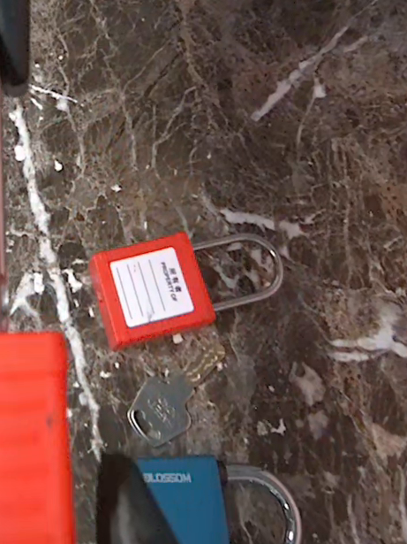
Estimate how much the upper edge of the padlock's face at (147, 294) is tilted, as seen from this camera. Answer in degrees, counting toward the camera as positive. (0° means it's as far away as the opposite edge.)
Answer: -12
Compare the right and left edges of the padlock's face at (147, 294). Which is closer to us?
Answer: the left edge
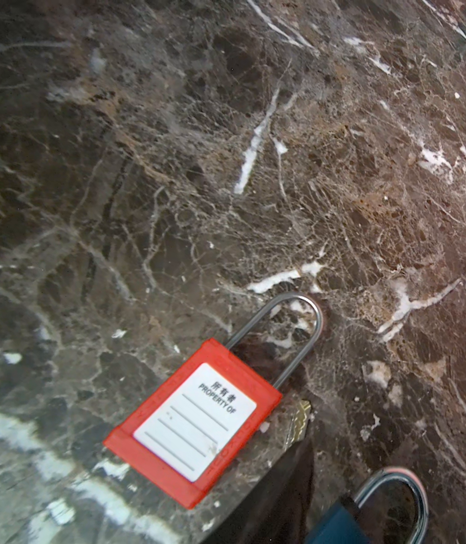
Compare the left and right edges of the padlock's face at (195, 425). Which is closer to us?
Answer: the right edge
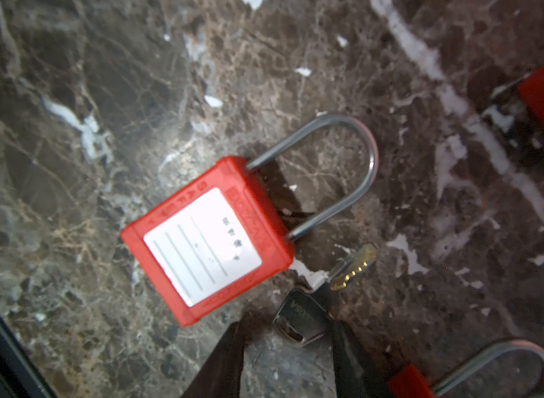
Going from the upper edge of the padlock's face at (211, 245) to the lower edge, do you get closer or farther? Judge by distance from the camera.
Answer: farther
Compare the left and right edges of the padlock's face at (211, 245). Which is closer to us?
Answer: the right edge
